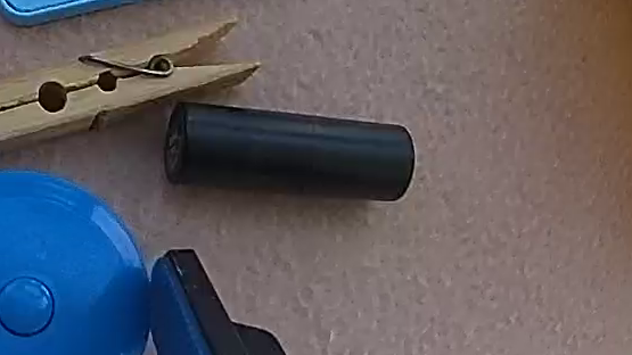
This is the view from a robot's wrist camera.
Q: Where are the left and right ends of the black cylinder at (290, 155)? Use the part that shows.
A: (165, 138) and (413, 171)
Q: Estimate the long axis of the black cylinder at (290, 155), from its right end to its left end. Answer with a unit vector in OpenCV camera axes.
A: [-0.89, -0.12, -0.43]
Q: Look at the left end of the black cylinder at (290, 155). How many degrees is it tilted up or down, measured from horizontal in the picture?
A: 8° up
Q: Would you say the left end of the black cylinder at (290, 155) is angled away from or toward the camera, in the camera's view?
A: toward the camera
